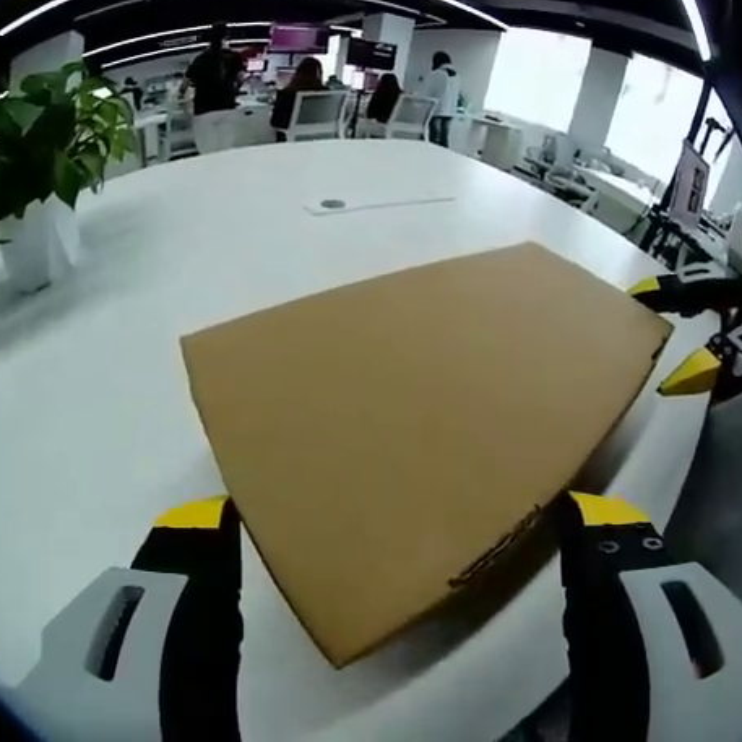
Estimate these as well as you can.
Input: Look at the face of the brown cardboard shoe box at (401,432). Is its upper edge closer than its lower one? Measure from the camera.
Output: nope
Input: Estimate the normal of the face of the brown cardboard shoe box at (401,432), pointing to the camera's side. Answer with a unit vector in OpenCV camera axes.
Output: [0.05, -0.71, -0.71]
